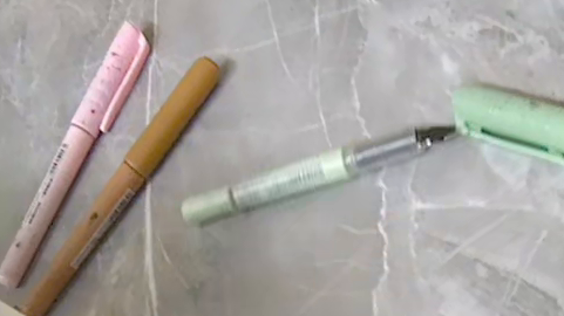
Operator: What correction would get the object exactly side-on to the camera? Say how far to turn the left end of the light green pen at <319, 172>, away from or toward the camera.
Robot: Turn it 23° toward the camera
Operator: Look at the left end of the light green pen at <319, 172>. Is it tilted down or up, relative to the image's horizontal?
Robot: Down
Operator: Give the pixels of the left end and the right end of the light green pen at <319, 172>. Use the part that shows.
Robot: <182, 216> and <456, 129>
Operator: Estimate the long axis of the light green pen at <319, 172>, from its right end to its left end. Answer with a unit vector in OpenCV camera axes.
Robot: [-0.87, 0.28, 0.41]
